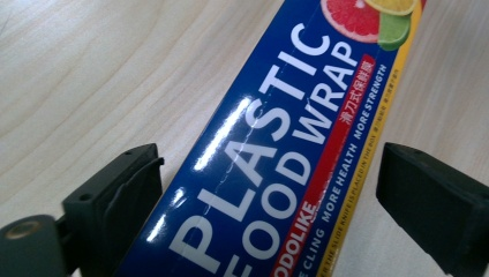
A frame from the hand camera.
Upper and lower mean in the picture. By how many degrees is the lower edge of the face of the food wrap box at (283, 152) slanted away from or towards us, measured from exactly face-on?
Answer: 12 degrees towards us
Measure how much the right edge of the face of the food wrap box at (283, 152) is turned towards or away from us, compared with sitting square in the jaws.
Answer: 6 degrees away from us
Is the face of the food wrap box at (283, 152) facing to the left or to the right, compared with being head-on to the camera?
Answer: To the right
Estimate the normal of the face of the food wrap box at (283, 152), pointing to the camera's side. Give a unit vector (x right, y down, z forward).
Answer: (0.11, -0.26, -0.96)
